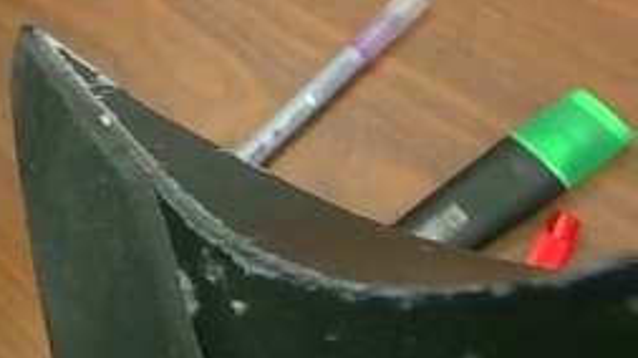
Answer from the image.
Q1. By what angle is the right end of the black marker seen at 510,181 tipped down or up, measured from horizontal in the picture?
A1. up by 34 degrees

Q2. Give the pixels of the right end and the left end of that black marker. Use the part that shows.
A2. 611,113 and 415,246

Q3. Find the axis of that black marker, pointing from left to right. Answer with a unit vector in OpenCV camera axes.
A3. [0.79, -0.61, 0.06]

